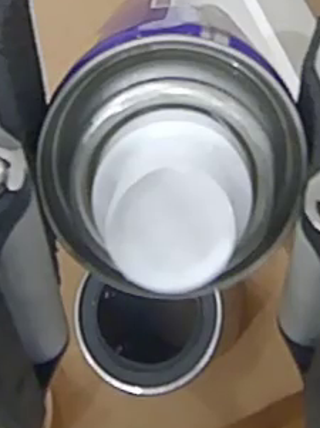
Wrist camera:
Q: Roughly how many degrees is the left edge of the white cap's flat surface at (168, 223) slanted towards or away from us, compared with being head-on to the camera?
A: 7° away
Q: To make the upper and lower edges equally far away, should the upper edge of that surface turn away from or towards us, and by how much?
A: Turn it 3° away from us
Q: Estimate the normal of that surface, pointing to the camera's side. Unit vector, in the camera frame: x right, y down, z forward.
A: x=-0.14, y=0.04, z=-0.99
